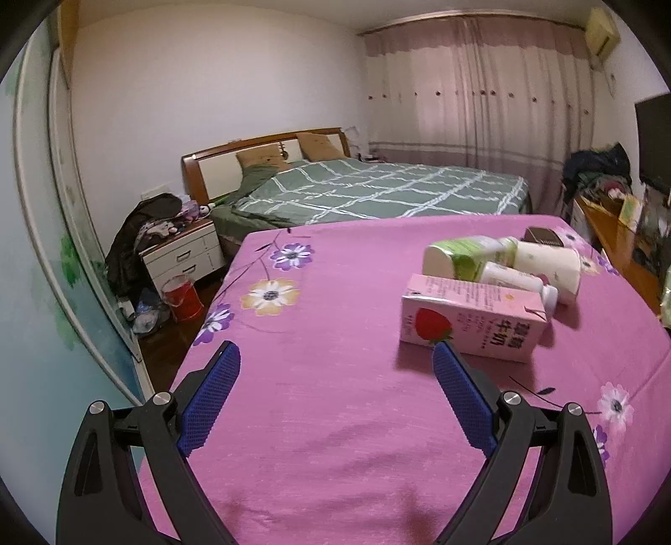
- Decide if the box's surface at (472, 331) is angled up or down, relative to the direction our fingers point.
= Down.
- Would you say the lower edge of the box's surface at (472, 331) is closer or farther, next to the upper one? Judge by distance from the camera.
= Farther.
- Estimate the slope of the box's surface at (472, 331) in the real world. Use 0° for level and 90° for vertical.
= 89 degrees.
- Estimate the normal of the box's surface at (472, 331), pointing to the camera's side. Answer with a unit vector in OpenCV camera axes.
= [-0.46, 0.48, -0.75]
